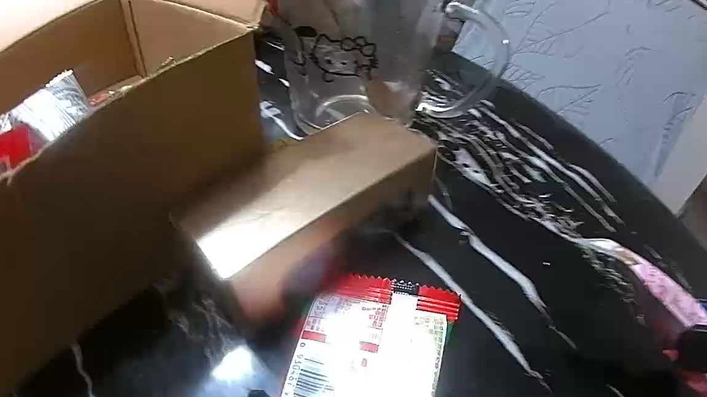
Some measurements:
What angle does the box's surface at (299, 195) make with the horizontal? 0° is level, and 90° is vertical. 1°
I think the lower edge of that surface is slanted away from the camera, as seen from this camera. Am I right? no
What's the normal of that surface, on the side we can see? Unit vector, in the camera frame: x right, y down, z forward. x=0.04, y=-0.71, z=-0.70
